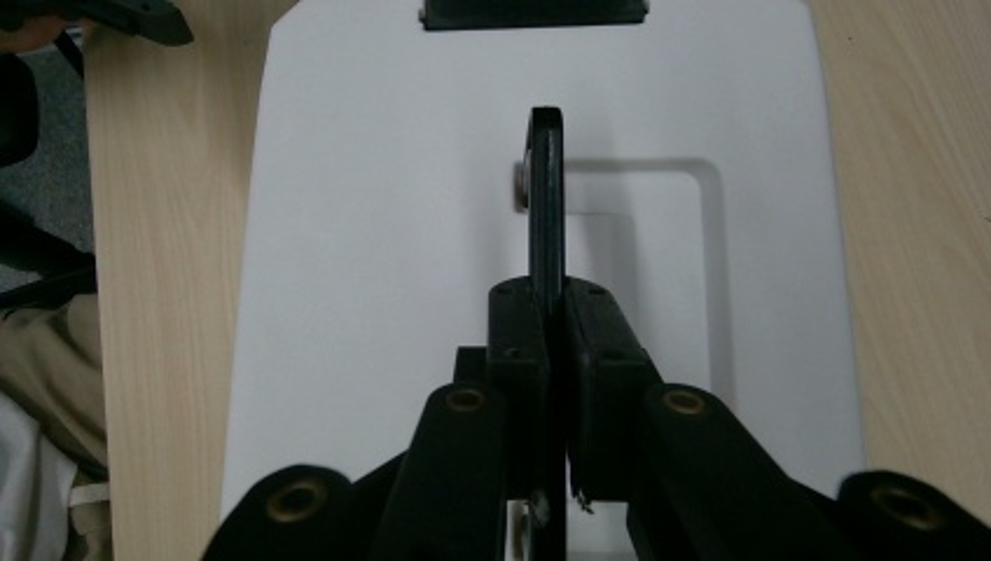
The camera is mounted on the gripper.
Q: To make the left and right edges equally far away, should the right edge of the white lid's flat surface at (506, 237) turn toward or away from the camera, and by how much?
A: turn it 1 degree away from the camera
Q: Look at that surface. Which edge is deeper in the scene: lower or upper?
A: upper
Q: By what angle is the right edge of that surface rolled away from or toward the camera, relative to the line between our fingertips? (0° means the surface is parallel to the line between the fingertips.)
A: 3 degrees toward
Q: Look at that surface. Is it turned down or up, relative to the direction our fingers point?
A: up
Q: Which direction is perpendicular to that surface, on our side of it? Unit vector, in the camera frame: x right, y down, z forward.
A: x=-0.05, y=-0.08, z=-1.00
